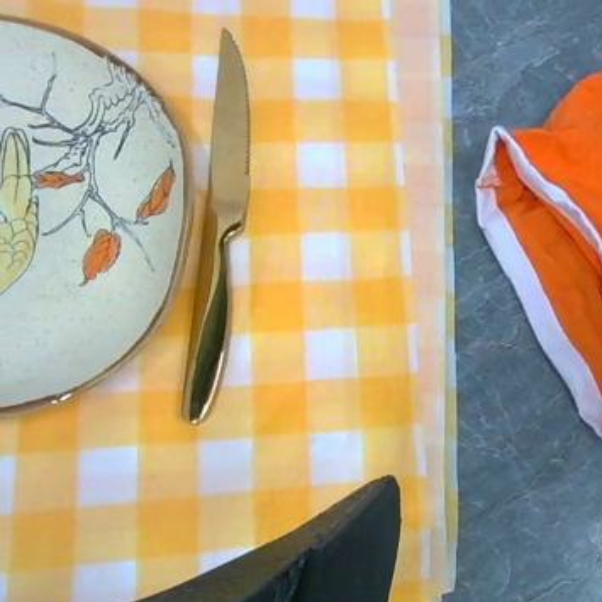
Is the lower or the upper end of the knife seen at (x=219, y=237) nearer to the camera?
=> The lower end.
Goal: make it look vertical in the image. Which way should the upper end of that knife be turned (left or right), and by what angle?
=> Turn it left by 6 degrees.
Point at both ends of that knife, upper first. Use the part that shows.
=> (x=242, y=34) and (x=200, y=423)
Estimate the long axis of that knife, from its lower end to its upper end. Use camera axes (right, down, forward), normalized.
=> [0.09, -0.93, 0.35]
